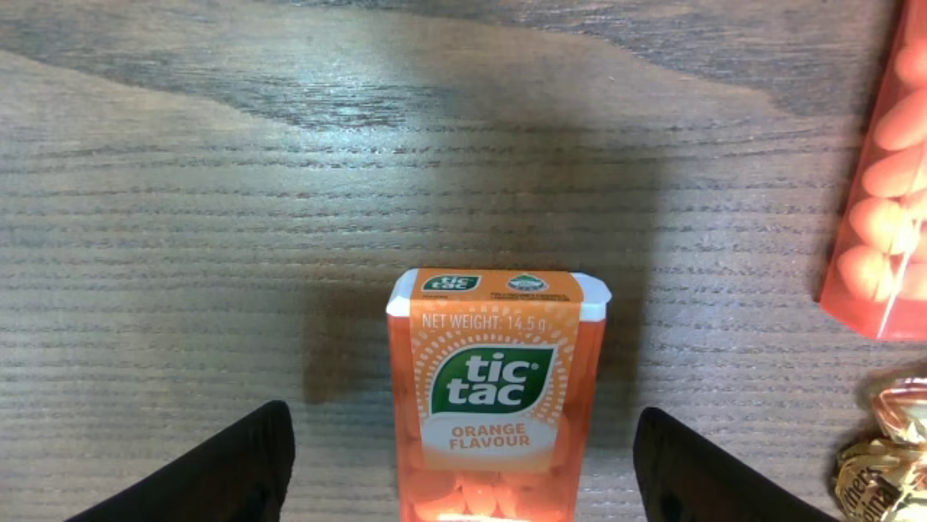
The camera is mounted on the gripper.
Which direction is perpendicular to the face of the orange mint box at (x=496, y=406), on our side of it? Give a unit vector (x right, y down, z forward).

x=0.00, y=0.35, z=-0.94

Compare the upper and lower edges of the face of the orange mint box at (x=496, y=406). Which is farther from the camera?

The lower edge

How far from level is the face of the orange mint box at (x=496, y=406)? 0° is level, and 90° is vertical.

2°

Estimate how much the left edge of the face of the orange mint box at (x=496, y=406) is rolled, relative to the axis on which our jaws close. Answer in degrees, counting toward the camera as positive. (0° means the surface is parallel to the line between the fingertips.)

3

